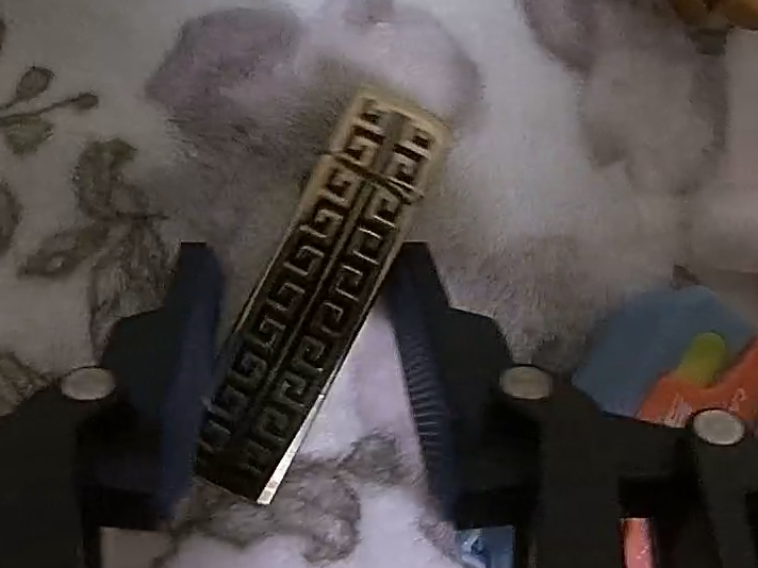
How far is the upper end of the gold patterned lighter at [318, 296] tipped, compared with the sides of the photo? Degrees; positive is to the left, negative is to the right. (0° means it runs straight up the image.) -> -27
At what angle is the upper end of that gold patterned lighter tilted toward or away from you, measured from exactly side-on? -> Away by 1°
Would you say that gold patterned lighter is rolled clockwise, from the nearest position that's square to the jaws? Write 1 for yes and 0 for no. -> 1
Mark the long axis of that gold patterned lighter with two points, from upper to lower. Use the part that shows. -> [413, 103] and [216, 484]
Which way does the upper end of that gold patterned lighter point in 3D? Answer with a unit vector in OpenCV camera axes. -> x=0.44, y=-0.90, z=0.07
